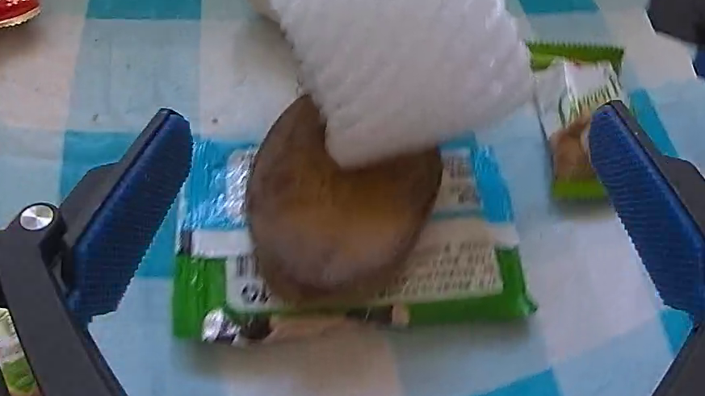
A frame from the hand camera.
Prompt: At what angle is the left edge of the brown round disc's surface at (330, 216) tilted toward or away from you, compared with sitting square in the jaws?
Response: toward me by 9°

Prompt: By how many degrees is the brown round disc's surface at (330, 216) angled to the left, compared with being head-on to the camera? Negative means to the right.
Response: -6

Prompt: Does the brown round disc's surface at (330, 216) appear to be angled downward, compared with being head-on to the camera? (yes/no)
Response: no

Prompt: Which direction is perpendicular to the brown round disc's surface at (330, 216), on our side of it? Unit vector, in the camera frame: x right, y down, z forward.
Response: (0.12, -0.49, -0.86)

